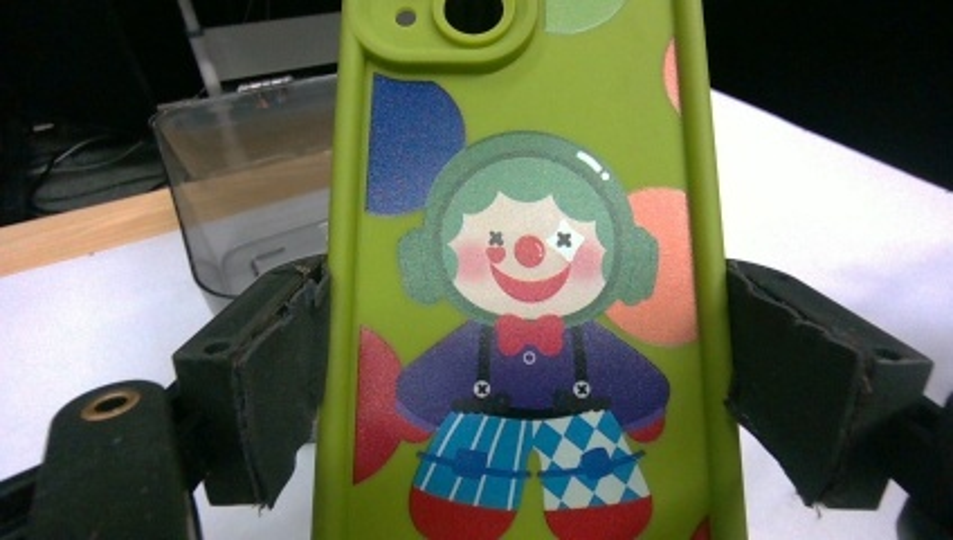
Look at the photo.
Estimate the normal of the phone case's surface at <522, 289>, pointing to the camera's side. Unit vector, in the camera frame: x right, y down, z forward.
[0.01, -0.18, -0.98]
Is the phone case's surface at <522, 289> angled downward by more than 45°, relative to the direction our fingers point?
Nope.
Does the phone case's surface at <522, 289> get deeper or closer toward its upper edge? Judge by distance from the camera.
Deeper.
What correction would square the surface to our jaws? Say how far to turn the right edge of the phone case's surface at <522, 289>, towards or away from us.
Turn it towards us by 1°.
